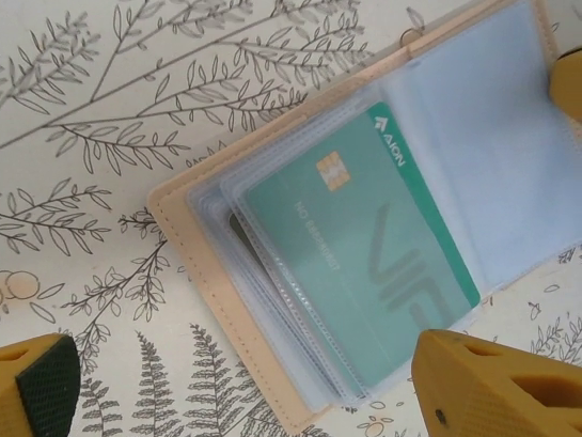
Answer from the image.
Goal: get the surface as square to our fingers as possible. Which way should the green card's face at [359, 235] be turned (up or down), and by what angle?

turn it down by 15°

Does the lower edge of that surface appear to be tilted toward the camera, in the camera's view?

no

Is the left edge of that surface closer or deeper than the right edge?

closer

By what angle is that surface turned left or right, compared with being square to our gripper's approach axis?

right by 14°

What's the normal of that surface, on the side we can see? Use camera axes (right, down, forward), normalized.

(0.34, 0.22, -0.91)

